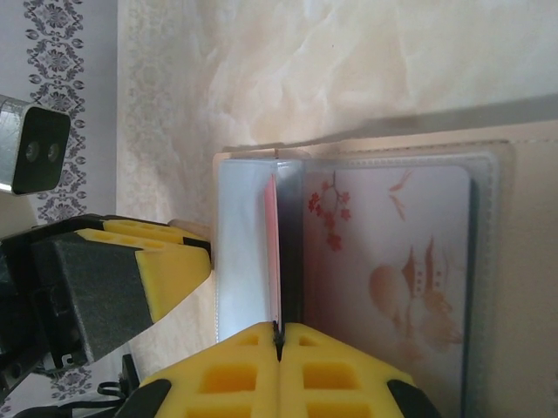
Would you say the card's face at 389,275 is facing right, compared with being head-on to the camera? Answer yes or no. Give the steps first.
Normal (right, down, forward): [-0.82, 0.01, -0.57]
Result: No
